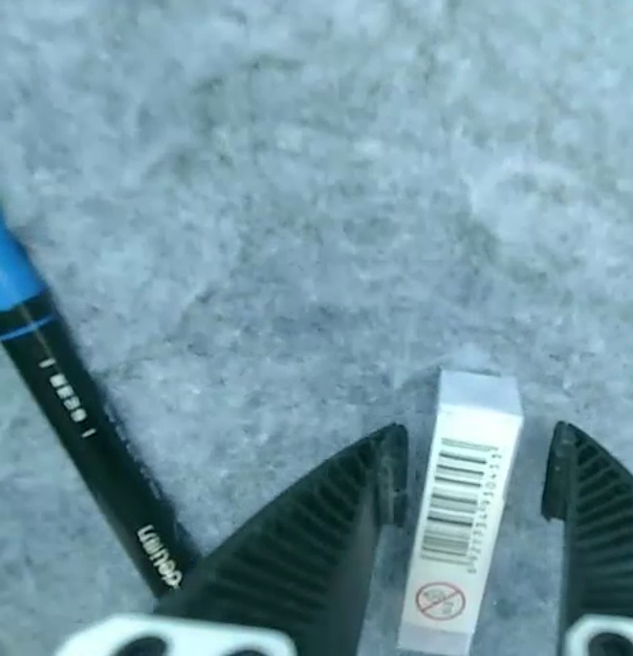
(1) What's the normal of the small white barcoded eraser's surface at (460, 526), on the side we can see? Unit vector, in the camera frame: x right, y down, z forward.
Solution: (-0.25, 0.36, -0.90)
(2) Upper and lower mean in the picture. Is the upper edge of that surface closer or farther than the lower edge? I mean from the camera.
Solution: Closer.
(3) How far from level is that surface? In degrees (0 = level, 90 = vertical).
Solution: 1 degree.
